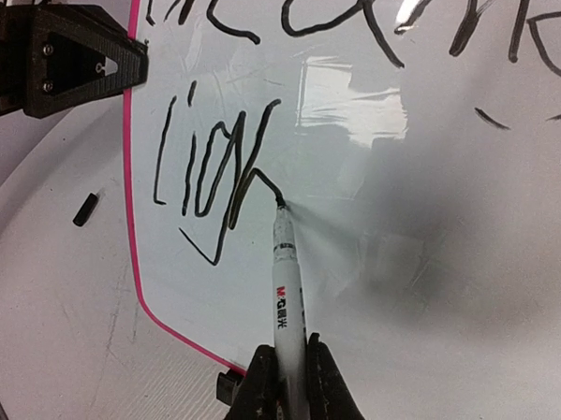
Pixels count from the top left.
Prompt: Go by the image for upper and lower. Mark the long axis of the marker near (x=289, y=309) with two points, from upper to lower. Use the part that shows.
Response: (x=281, y=199) and (x=297, y=419)

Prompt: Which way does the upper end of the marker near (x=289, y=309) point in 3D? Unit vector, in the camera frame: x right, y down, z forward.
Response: [-0.04, -0.67, 0.74]

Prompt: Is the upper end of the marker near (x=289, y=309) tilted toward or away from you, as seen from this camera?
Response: away from me

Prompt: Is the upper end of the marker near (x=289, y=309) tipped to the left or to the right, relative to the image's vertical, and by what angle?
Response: 4 deg to the left

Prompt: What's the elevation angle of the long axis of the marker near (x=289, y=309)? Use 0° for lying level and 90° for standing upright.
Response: 19 deg

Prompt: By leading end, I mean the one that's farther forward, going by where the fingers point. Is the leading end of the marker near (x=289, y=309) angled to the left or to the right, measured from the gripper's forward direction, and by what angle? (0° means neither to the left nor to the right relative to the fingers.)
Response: 3 deg to the left

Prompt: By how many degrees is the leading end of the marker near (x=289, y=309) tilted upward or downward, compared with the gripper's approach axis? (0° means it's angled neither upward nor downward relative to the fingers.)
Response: 13 deg upward

